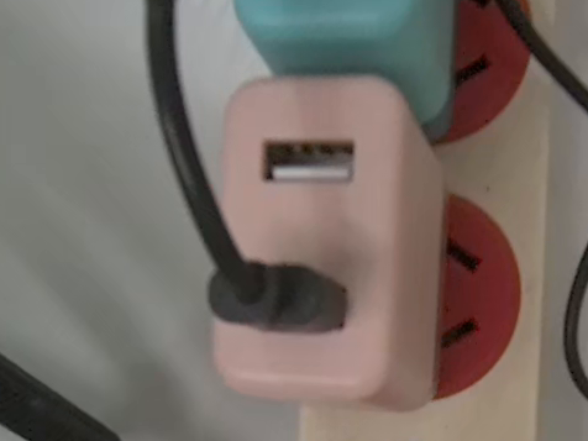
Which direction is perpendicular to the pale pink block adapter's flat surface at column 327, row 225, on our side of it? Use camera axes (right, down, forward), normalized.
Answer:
[-0.24, -0.24, -0.94]
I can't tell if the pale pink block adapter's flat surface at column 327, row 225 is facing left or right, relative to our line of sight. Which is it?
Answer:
left
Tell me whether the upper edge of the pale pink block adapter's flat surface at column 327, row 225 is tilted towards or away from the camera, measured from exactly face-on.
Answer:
away from the camera
